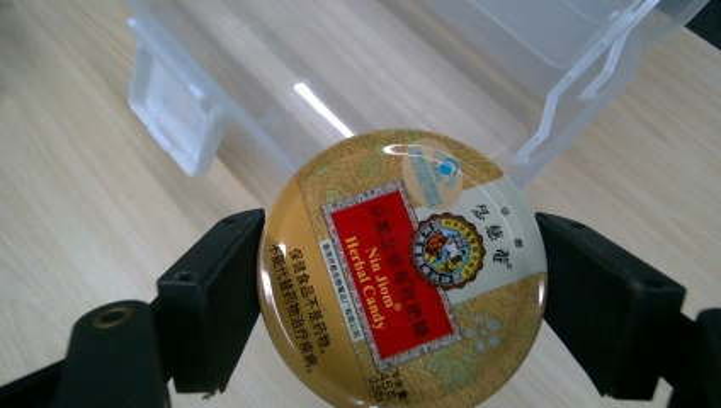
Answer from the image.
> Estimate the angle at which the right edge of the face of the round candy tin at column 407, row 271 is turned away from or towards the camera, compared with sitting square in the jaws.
0 degrees
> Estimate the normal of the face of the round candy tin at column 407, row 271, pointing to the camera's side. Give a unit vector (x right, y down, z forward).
(0.01, -0.19, -0.98)
